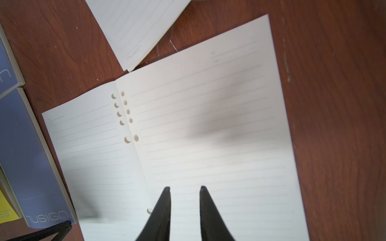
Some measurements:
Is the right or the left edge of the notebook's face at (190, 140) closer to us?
right
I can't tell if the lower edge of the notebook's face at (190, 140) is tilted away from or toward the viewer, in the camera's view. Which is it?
away
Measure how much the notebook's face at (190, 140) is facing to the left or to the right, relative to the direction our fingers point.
16 degrees left
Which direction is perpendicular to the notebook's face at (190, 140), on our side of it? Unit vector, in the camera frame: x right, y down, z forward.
[-0.24, 0.20, -0.95]
